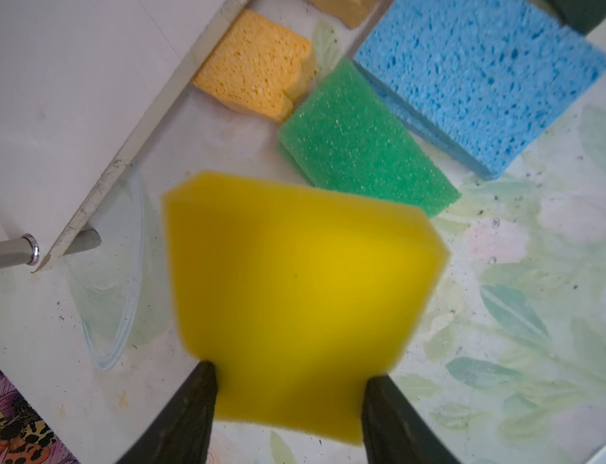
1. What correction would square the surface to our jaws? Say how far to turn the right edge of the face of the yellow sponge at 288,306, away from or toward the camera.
turn it 7 degrees away from the camera
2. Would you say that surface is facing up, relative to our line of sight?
no
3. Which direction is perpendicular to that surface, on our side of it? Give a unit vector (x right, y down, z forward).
[-0.06, 0.44, -0.90]
